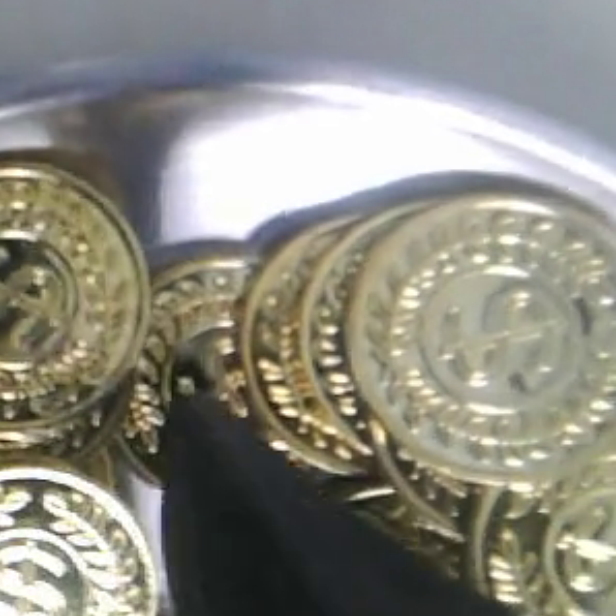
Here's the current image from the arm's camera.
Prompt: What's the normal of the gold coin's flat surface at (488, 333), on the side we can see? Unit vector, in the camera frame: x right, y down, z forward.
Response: x=0.14, y=0.09, z=-0.99

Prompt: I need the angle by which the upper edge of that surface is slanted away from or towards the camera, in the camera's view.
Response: Towards the camera by 7°

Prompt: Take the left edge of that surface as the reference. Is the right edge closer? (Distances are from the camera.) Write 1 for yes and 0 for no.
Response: 0

